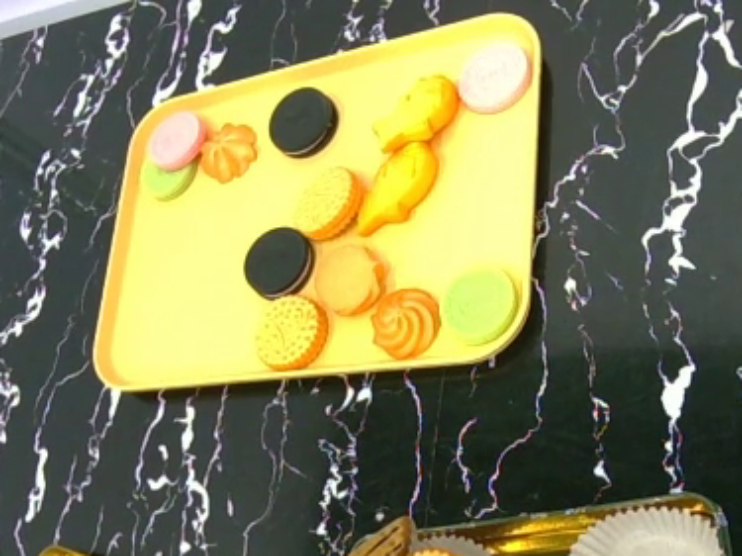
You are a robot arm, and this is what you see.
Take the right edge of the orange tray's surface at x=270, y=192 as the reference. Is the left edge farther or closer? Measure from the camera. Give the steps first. Normal (right, down, forward): [-0.46, -0.44, -0.77]
Result: Farther
